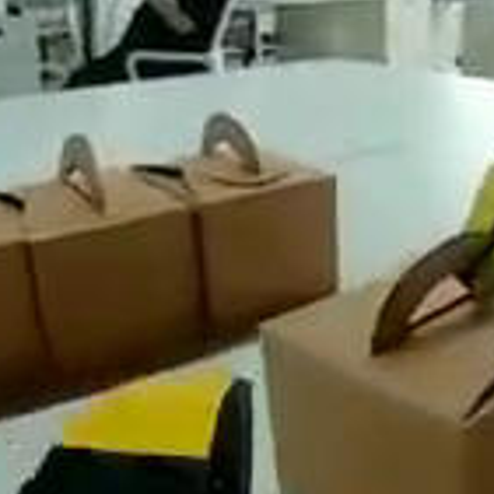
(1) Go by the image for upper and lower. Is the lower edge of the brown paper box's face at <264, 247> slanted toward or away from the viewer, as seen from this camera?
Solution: Away from the viewer.
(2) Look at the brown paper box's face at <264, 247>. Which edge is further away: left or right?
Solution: The right edge.
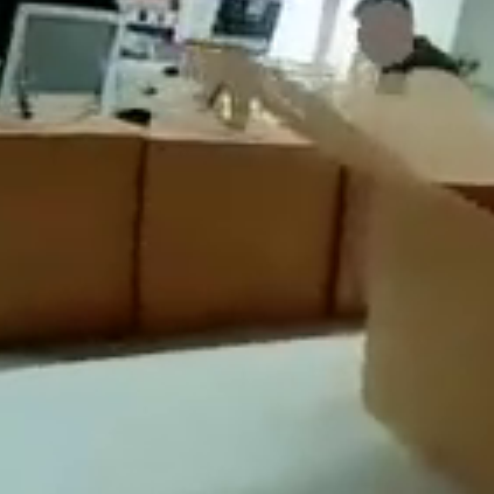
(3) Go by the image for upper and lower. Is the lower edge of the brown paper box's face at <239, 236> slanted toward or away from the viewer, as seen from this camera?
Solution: Away from the viewer.
